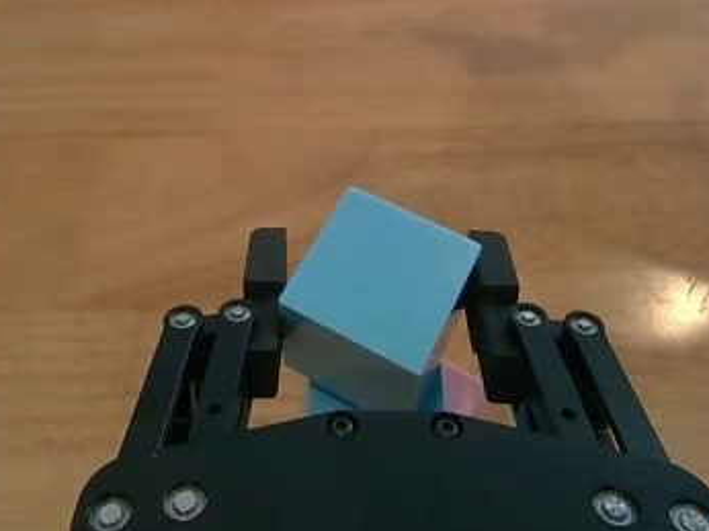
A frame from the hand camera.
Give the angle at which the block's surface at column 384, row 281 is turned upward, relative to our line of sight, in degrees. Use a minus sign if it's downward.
30
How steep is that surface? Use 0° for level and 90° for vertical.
8 degrees
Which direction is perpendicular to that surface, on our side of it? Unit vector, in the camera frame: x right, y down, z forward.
[0.06, -0.51, -0.86]
